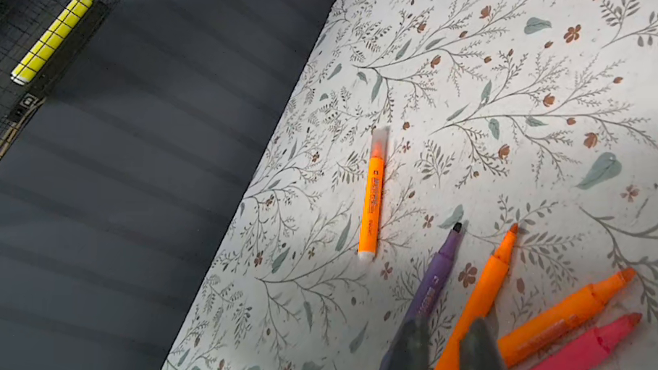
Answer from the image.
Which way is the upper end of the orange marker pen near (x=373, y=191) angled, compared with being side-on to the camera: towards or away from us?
away

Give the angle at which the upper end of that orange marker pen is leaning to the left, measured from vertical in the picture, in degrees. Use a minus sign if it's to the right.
-6

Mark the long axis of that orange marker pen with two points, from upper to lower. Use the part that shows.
(x=381, y=127) and (x=366, y=258)

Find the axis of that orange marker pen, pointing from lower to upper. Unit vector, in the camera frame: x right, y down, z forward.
(0.14, -0.84, 0.52)

